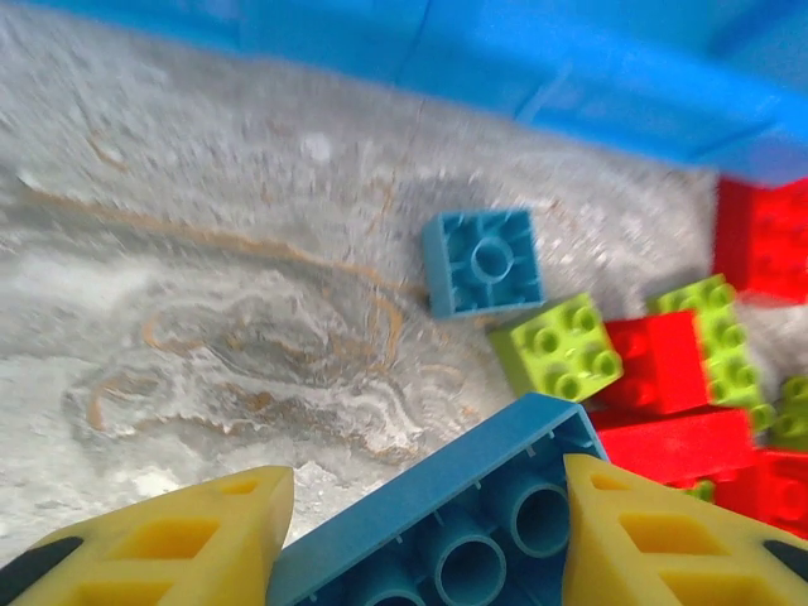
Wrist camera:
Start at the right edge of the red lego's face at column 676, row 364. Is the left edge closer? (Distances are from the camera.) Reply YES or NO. YES
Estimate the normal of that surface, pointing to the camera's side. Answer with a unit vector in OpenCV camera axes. [0.23, -0.11, -0.97]
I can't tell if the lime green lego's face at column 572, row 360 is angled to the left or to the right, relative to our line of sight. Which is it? Right
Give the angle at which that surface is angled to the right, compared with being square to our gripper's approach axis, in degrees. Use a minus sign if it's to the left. 16
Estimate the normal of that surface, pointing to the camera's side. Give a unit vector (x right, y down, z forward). [0.20, -0.12, -0.97]
